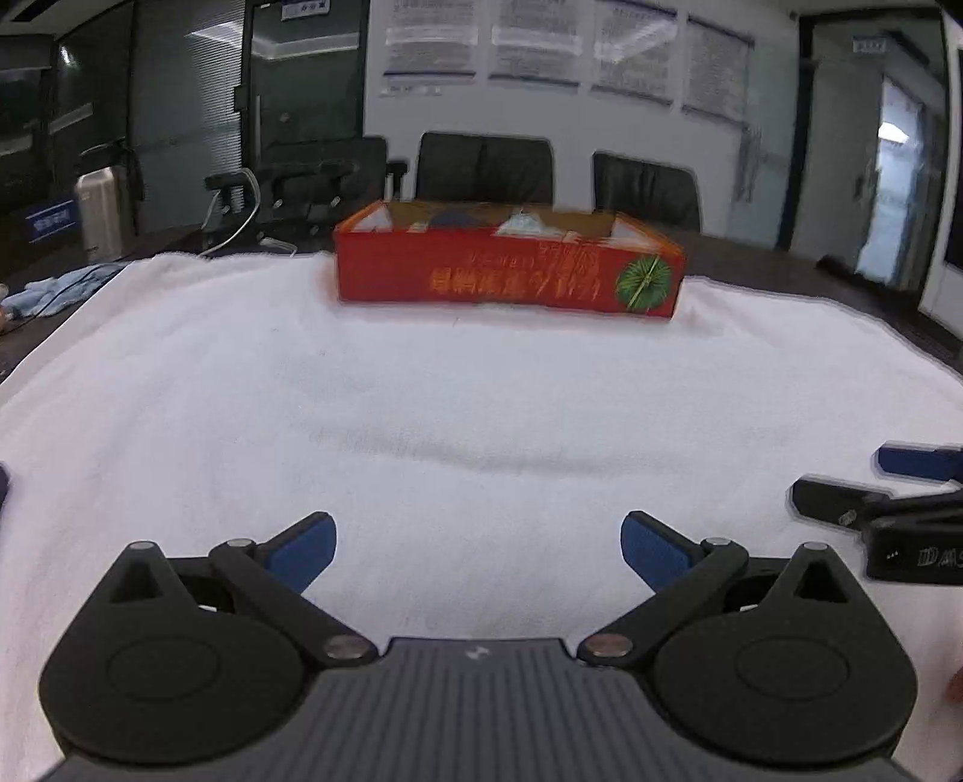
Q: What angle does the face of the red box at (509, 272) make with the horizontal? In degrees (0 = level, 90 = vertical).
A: 89°
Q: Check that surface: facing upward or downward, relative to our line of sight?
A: Down
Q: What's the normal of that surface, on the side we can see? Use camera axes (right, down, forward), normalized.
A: [0.03, 0.55, -0.83]
